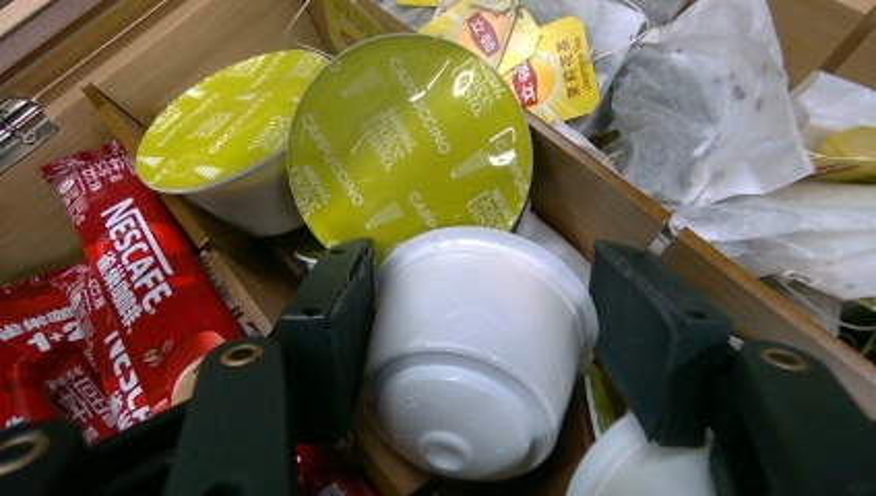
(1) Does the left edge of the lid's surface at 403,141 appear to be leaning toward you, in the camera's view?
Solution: No.
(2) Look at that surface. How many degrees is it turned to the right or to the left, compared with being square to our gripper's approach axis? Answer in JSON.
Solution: {"direction": "left", "degrees": 5}
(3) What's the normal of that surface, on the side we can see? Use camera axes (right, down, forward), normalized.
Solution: x=-0.08, y=0.01, z=-1.00
